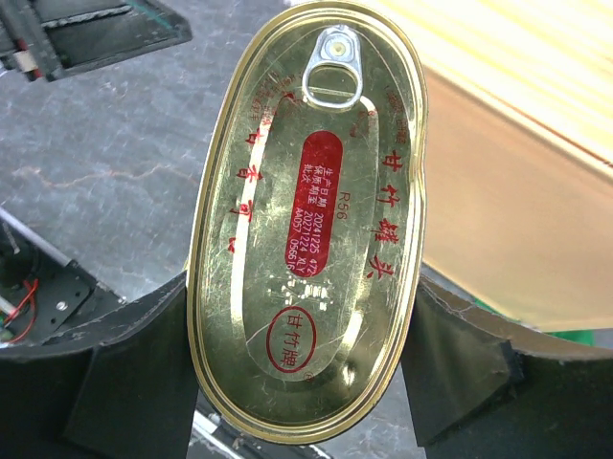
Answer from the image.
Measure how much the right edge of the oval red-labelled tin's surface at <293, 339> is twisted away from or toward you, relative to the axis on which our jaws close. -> Away by 1 degree.
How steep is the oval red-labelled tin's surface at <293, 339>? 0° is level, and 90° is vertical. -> 11 degrees.
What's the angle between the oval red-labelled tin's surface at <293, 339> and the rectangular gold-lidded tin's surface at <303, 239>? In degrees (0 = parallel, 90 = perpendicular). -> 4 degrees.
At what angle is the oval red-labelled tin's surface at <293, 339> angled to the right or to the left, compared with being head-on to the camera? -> 0 degrees.
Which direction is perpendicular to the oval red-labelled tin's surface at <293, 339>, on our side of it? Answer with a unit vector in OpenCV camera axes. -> (0.03, -0.13, -0.99)
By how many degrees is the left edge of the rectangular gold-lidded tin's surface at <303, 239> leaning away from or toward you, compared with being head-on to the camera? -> Away by 1 degree.
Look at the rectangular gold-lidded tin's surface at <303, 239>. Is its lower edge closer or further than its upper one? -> Closer.
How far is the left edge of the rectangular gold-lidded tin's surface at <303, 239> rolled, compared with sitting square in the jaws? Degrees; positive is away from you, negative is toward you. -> 1
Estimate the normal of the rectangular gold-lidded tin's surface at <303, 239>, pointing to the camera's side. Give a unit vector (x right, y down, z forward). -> (0.00, -0.18, -0.98)
